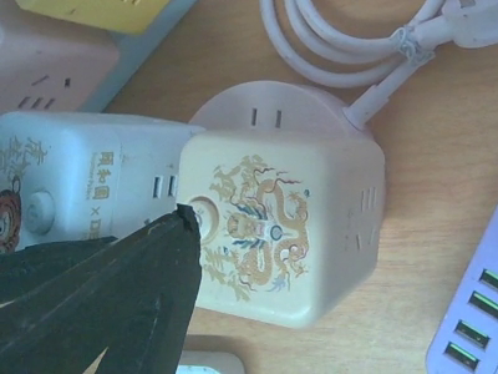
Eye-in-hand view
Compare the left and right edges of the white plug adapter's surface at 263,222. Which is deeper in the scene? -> left
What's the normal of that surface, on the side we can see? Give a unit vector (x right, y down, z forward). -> (-0.52, 0.06, -0.85)
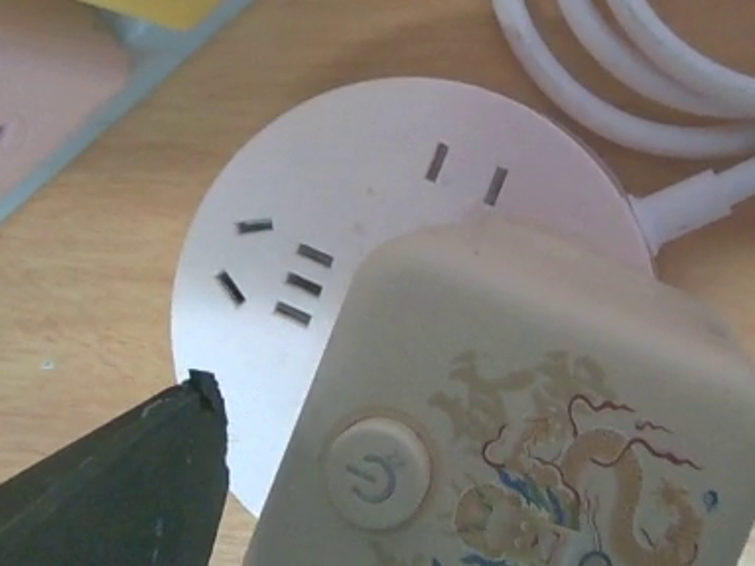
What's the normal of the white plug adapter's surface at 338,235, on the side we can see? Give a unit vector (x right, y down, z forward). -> (-0.32, 0.12, -0.94)
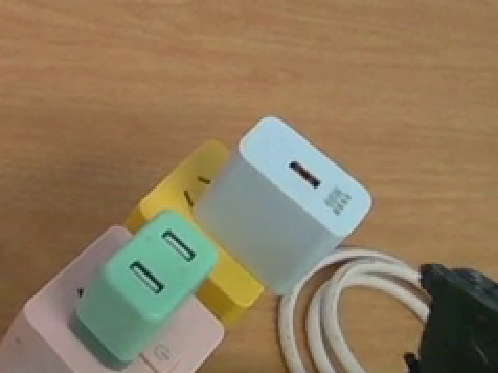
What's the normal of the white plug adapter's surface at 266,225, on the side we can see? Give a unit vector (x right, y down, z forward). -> (-0.50, 0.54, -0.68)
